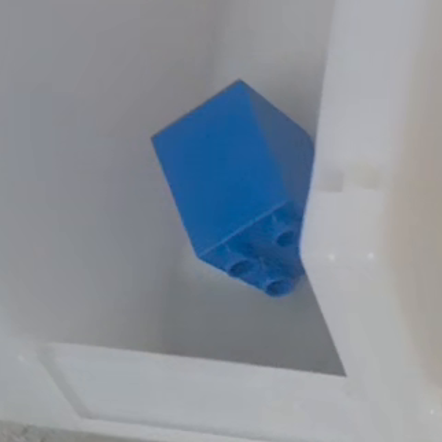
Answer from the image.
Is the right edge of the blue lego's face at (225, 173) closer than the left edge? yes
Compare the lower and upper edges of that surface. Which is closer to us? lower
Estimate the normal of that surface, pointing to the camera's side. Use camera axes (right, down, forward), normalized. [-0.59, -0.33, -0.74]
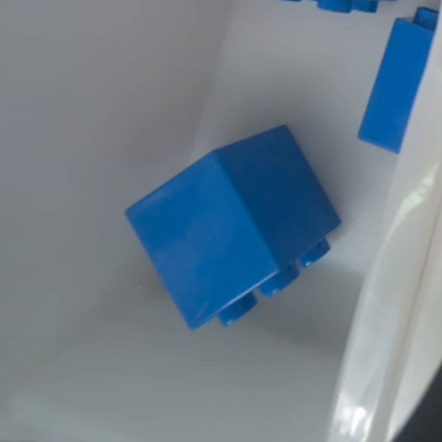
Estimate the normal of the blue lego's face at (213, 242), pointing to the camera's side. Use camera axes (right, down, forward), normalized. [-0.60, 0.30, -0.74]
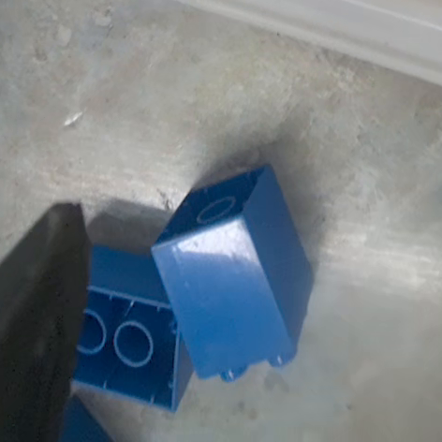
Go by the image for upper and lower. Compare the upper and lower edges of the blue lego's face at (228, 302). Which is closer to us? upper
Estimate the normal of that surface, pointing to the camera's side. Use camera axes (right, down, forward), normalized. [-0.27, 0.50, -0.82]
